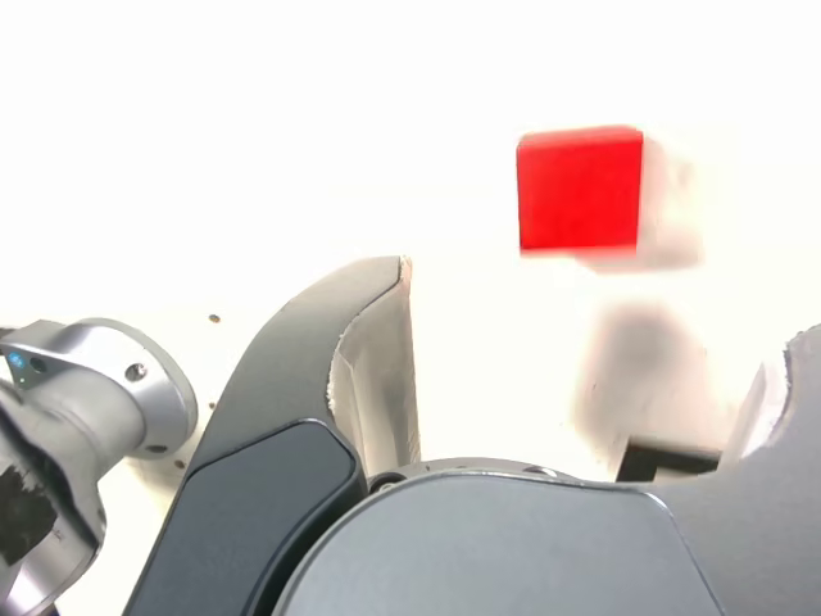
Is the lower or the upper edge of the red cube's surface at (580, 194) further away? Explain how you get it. Normal (right, down, forward): [-0.20, 0.44, -0.87]
Result: Lower
